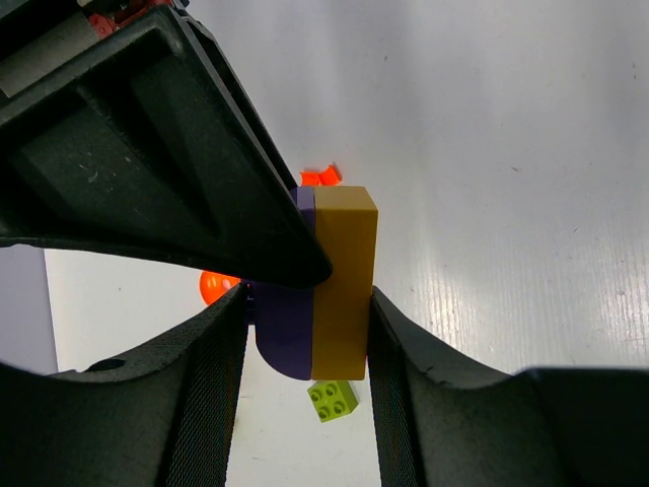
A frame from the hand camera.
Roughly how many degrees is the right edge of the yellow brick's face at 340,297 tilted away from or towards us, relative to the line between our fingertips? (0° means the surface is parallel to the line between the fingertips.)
away by 2°

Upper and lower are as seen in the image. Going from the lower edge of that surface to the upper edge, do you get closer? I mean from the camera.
yes

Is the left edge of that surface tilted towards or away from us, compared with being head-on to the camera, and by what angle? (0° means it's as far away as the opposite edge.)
towards by 4°

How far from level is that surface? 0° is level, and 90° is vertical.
31°

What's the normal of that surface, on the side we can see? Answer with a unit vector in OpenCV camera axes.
x=0.02, y=0.34, z=-0.94

